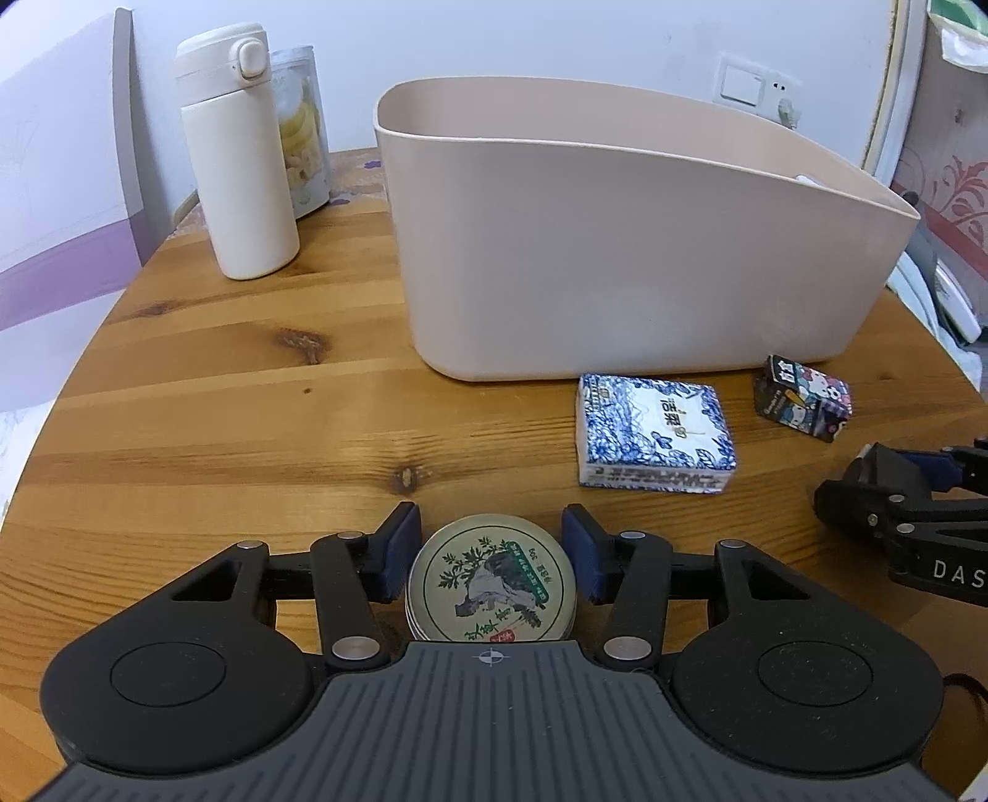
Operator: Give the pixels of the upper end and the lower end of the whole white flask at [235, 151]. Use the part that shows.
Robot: [215, 28] and [266, 275]
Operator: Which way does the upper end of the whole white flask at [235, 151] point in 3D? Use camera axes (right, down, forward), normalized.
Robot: x=0.05, y=-0.65, z=-0.76
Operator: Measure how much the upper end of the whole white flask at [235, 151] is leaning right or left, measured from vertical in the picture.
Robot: 12° left
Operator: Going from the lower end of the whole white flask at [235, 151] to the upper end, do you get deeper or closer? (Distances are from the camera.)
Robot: closer
